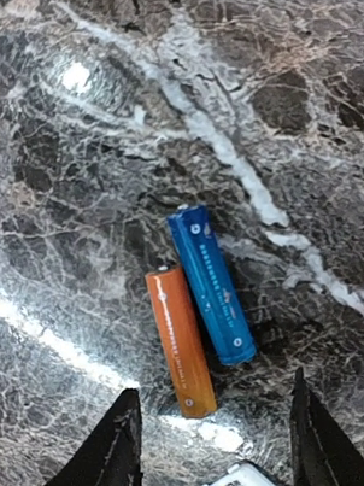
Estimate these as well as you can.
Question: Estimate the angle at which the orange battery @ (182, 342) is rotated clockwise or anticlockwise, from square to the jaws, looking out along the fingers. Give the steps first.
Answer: Ends: upper (165, 267); lower (200, 418)
Axis, lower to upper (right, down, forward): [-0.20, -0.98, -0.08]
Fingers: [0.07, -0.53, 0.85]
Result: 12° anticlockwise

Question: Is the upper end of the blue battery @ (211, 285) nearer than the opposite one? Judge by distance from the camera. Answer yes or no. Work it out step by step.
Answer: Ends: upper (183, 207); lower (240, 363)
Axis, lower to upper (right, down, forward): [-0.34, -0.94, -0.09]
Result: yes

